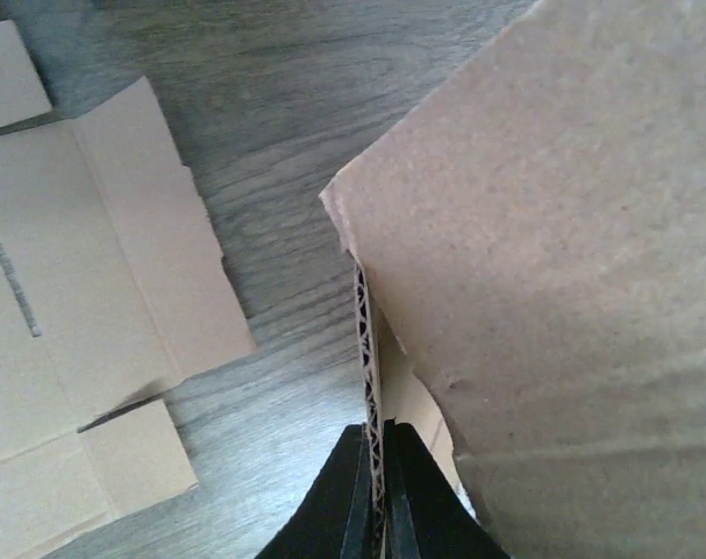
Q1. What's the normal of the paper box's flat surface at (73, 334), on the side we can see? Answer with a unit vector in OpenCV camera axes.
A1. x=0.21, y=-0.08, z=-0.97

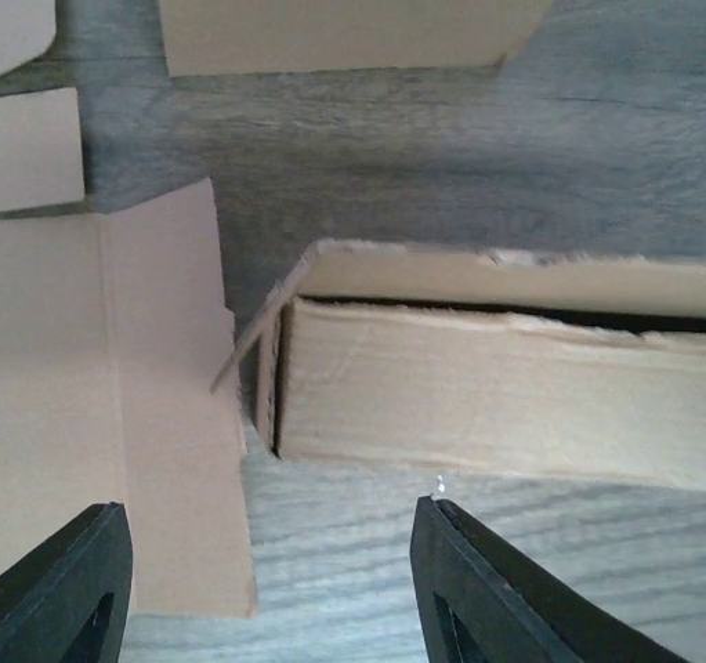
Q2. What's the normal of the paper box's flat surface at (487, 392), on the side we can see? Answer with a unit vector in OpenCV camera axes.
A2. x=0.21, y=-0.07, z=-0.98

